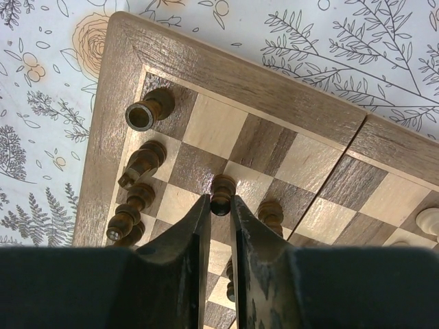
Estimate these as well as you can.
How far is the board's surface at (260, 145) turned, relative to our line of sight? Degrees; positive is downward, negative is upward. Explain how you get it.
Normal (right, down, forward): (-0.11, 0.42, -0.90)
Result: 21
